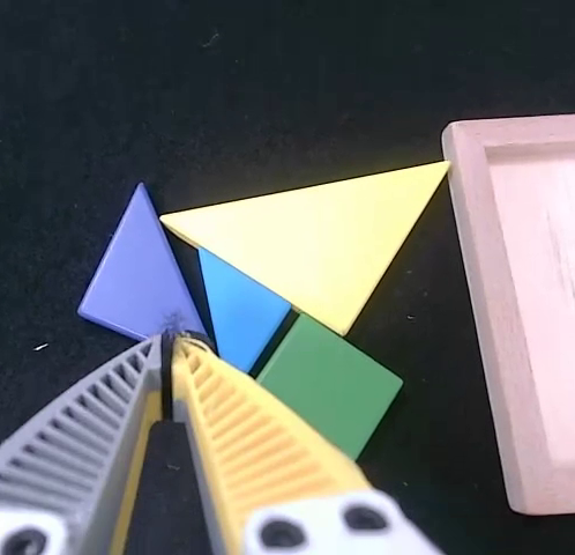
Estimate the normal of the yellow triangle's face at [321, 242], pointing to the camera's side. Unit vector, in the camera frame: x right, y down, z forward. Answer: [0.13, -0.25, -0.96]
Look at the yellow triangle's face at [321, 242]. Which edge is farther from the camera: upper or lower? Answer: Upper
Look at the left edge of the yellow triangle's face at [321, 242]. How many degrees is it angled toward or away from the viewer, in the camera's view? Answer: 11° toward
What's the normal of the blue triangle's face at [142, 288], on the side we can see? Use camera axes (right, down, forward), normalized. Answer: [0.08, -0.31, -0.95]
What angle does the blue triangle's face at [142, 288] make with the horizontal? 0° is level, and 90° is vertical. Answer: 2°
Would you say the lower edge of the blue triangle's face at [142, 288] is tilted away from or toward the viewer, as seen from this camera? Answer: Toward
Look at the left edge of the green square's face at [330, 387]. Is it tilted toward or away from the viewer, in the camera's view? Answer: Toward
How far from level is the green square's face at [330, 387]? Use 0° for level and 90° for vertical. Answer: 5°
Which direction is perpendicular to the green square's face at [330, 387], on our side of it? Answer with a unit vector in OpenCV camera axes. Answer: [0.15, -0.21, -0.97]
